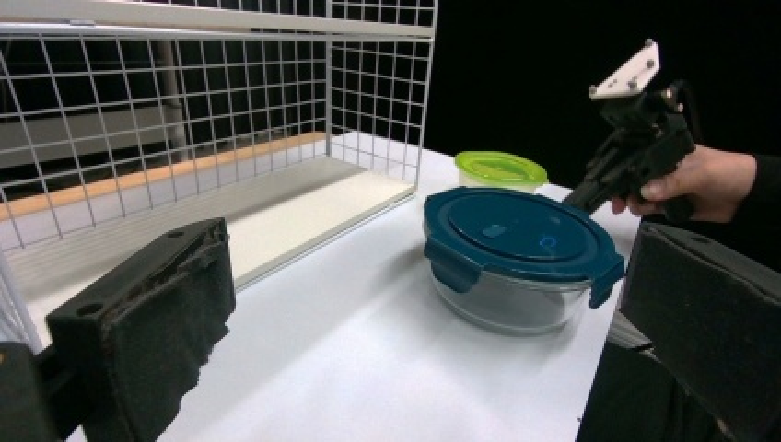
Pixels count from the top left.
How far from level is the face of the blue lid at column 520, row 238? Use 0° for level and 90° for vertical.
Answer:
1 degree.
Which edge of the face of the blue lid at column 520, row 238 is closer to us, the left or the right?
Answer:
Left.
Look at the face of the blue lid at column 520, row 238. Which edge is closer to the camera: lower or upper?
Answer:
Lower.
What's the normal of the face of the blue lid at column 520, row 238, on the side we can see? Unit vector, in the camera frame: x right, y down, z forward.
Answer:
[0.09, -0.87, -0.48]
